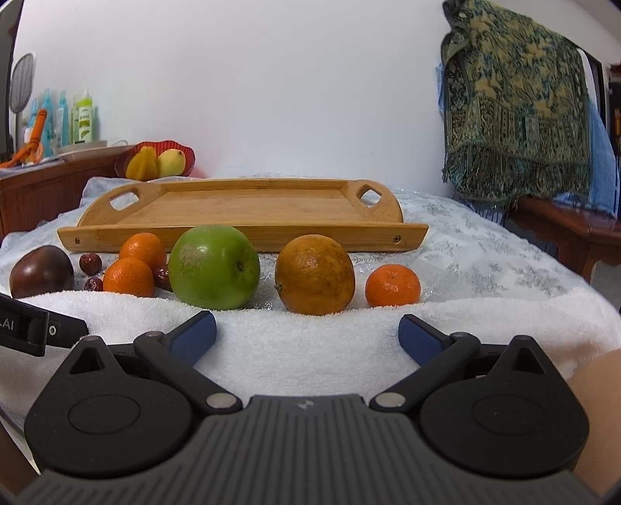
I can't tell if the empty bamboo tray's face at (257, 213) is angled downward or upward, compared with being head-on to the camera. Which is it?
up

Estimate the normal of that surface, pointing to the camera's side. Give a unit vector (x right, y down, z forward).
(0.02, -0.93, -0.36)

